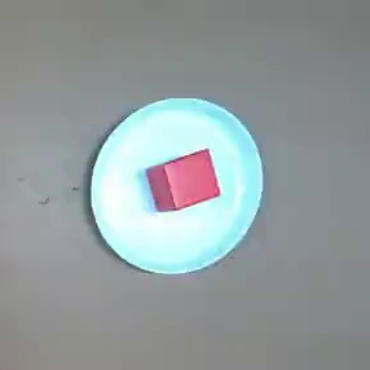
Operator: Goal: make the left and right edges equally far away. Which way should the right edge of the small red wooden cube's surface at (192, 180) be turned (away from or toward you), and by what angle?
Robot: Turn it 25° toward me
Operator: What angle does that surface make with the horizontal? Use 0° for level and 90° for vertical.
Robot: 1°
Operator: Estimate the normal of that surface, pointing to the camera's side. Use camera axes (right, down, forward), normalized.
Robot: [0.40, -0.05, -0.91]
